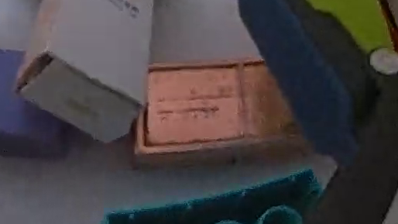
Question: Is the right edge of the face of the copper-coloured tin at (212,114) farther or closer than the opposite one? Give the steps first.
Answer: Normal (right, down, forward): (0.18, -0.49, -0.85)
Result: Farther

